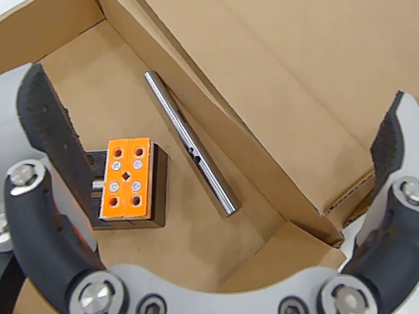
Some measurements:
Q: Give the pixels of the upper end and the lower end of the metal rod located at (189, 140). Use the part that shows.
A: (146, 71) and (235, 212)
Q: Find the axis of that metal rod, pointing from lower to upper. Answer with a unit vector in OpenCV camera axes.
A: [-0.53, -0.80, 0.30]
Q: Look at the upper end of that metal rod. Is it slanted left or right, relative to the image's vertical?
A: Left
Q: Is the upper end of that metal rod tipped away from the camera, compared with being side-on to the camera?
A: Yep
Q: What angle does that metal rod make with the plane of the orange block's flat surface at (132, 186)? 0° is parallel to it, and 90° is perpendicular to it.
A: 1°
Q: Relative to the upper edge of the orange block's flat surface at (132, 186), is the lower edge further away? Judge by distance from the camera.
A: Nope
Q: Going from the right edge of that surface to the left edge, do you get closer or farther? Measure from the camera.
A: Farther
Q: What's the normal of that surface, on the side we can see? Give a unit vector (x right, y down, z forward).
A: [-0.08, -0.27, -0.96]
